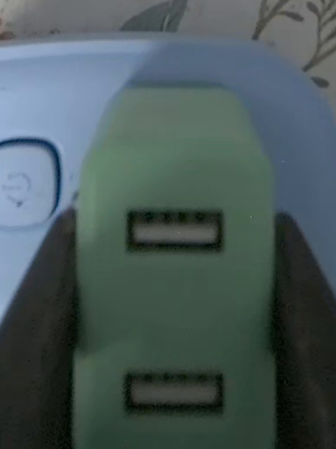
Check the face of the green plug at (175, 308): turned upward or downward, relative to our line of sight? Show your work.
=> Normal (right, down, forward): x=-0.02, y=0.35, z=-0.94
Result: downward
